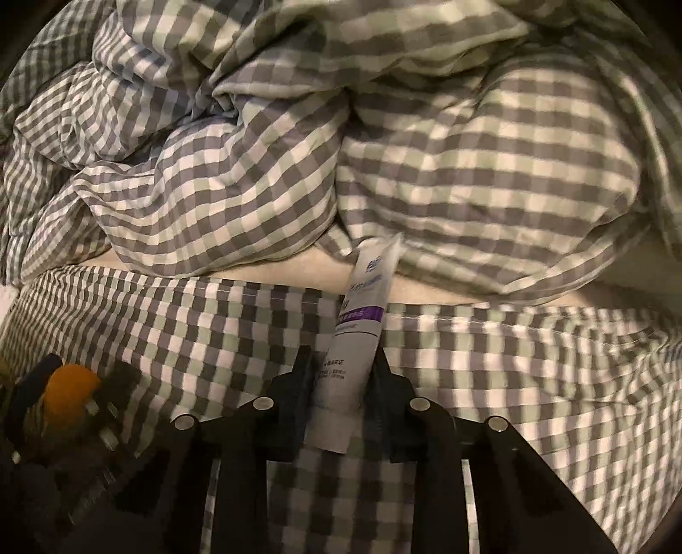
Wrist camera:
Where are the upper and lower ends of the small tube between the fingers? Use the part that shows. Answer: (x=383, y=230) and (x=323, y=449)
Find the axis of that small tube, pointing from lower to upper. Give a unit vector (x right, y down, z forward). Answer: x=0.26, y=-0.79, z=0.55
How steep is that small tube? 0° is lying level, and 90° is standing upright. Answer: 1°
